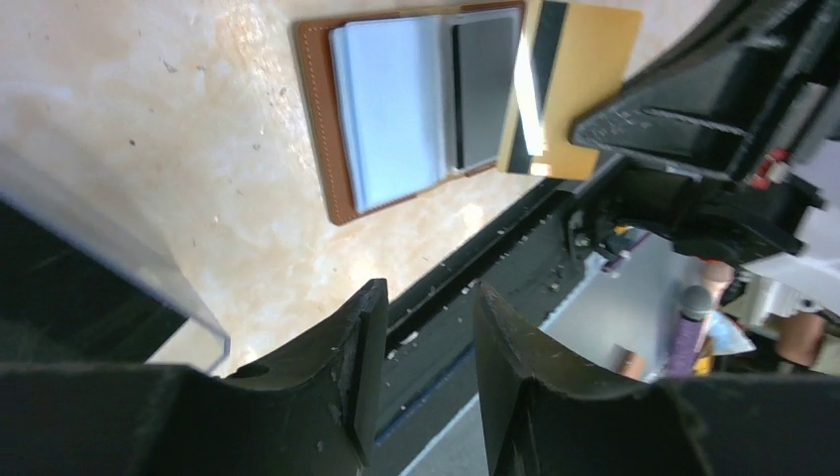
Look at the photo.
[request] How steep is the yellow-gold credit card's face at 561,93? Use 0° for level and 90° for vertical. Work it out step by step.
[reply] Normal (right, down, forward): x=0.01, y=0.51, z=-0.86
Up: x=0.63, y=0.31, z=-0.71
Result: 39 degrees
